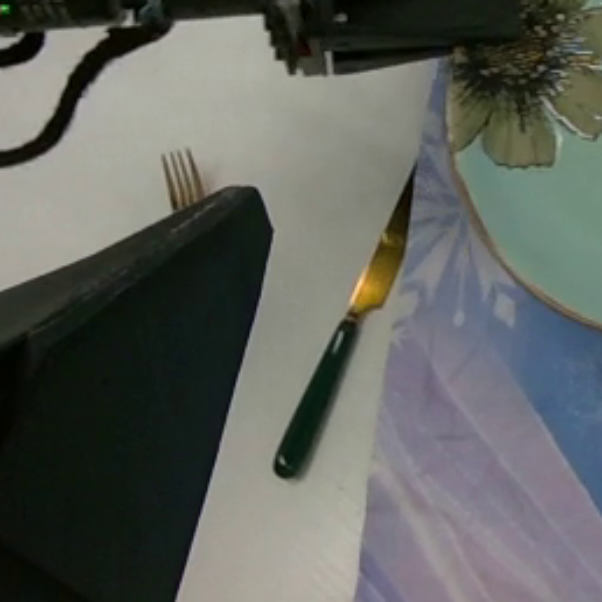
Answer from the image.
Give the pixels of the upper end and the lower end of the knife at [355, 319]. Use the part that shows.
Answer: [422, 176] and [281, 477]
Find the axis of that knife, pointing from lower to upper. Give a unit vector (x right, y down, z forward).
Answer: x=0.43, y=-0.90, z=0.07
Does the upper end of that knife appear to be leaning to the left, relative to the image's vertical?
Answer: No
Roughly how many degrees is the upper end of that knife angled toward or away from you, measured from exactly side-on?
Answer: Away by 4 degrees
